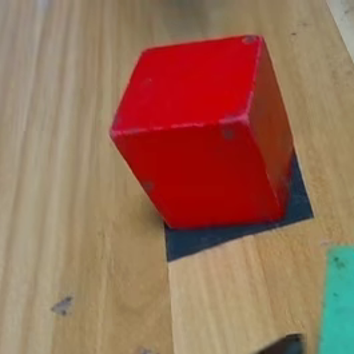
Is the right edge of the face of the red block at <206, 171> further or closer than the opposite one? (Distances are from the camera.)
Closer
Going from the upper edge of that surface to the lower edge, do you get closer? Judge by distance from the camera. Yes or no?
No
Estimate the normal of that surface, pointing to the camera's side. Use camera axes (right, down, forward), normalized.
x=-0.19, y=0.70, z=-0.69
